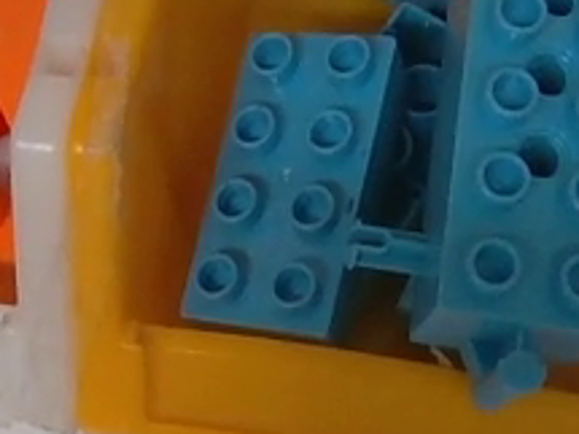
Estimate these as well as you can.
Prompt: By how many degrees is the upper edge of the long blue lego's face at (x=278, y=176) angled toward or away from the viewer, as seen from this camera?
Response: Away by 26°.

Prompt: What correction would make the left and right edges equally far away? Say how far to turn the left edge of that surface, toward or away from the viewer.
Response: Turn it toward the viewer by 12°.

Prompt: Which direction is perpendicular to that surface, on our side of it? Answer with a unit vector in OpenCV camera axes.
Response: x=-0.18, y=-0.40, z=-0.90

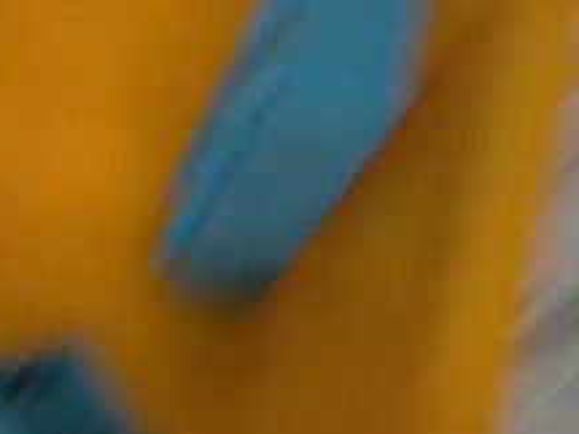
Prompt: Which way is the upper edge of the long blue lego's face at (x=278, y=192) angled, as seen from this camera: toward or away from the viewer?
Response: Toward.

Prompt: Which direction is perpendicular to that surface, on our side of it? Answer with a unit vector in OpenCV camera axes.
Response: x=-0.02, y=0.84, z=-0.54

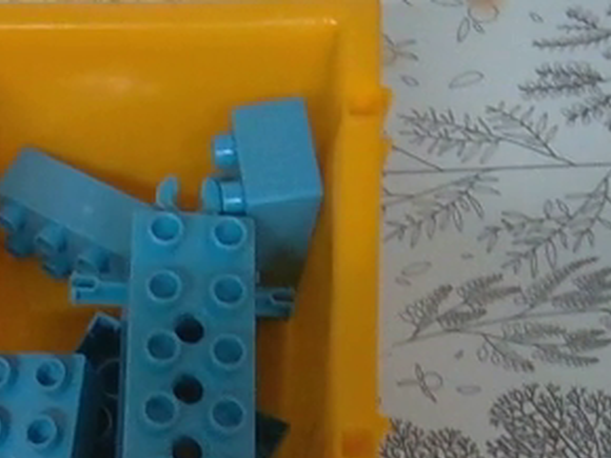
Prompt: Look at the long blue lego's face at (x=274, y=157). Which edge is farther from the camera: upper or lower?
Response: Upper.

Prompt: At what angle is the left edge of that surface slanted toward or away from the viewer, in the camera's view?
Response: Toward by 4°.

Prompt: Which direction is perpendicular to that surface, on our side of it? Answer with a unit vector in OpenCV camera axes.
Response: x=0.10, y=-0.55, z=-0.83

